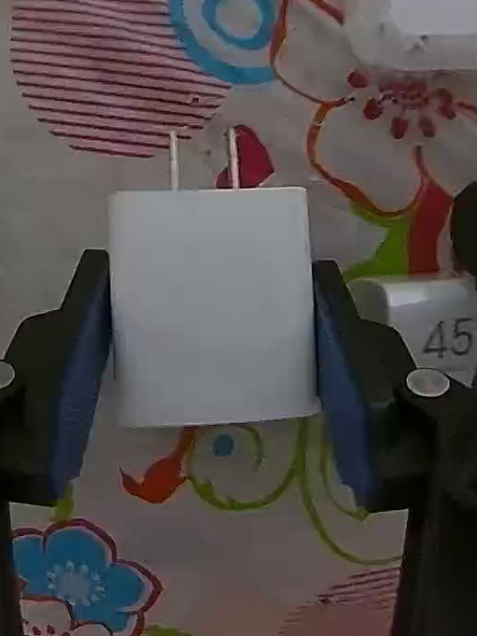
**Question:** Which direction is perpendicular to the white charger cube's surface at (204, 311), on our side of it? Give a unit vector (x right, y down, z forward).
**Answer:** [0.08, 0.06, -0.99]

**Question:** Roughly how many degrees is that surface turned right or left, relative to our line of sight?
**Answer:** right by 1°

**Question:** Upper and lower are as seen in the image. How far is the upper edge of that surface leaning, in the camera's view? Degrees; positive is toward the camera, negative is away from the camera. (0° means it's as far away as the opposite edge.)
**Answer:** 3

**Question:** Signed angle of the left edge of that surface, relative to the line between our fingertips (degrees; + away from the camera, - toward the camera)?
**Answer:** -1

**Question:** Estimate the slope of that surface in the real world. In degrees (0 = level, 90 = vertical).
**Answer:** 5°

